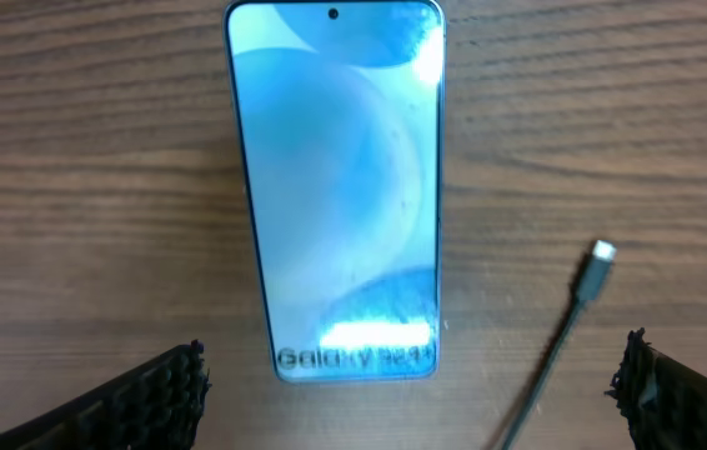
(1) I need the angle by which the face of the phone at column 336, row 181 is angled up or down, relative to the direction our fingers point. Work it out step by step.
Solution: Normal (right, down, forward): (-0.07, 0.33, -0.94)
Fingers: (0.11, -0.44, 0.89)
Result: 7 deg up
